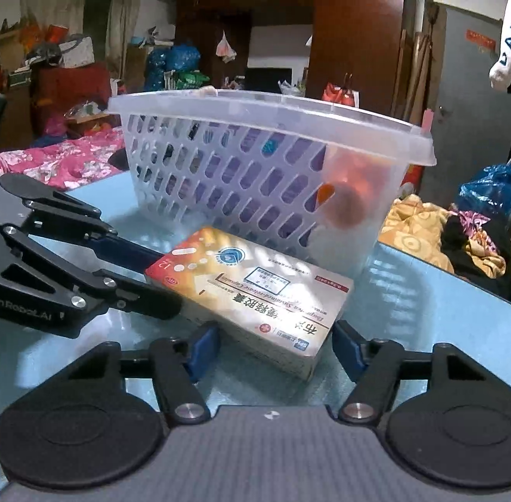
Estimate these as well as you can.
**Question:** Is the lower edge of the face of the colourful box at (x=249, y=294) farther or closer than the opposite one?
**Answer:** closer

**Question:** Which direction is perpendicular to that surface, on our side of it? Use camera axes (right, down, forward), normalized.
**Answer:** x=-0.02, y=-0.80, z=-0.60

